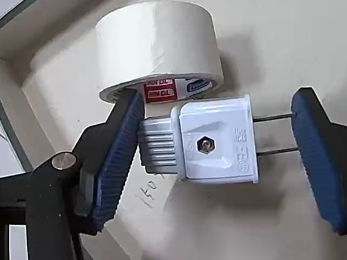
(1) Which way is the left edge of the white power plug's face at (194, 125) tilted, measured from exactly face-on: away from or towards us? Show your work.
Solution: Normal (right, down, forward): x=-0.24, y=0.19, z=-0.95
Result: Away from us
